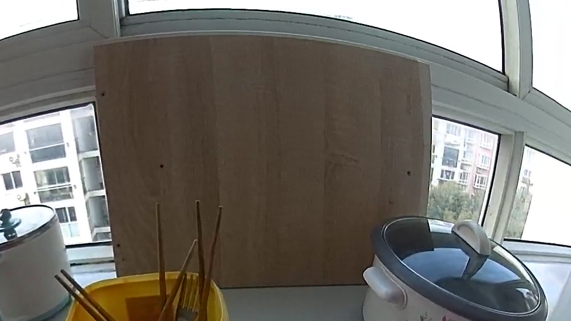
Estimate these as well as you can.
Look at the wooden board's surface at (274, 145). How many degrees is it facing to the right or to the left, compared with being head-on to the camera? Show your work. Normal (right, down, forward): x=0.25, y=0.07, z=-0.97
Result: 13 deg right
